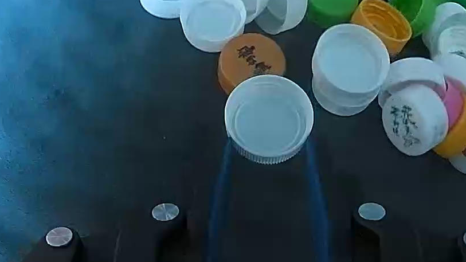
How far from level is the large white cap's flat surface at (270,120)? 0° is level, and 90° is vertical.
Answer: 8°.
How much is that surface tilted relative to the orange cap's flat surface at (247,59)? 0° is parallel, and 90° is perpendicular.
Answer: 4°.
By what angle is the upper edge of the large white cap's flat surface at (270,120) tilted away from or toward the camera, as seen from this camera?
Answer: 16° away from the camera.
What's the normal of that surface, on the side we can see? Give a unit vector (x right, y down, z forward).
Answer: x=-0.04, y=-0.25, z=-0.97
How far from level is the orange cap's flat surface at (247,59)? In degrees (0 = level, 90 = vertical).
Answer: 5°.
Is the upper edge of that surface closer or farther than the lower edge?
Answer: Farther.
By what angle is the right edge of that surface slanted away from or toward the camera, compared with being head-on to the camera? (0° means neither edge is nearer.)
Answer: 5° away from the camera.
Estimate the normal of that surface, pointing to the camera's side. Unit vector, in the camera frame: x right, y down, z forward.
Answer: x=0.03, y=-0.25, z=-0.97
